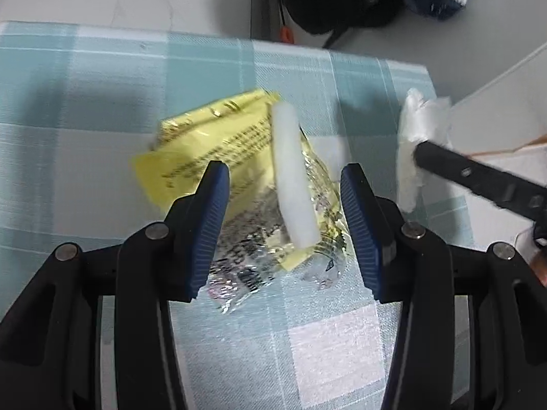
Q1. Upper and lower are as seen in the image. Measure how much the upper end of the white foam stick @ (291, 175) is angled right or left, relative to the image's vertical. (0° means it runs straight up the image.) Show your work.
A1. Ends: upper (278, 100); lower (304, 249)
Result: Left by 10°.

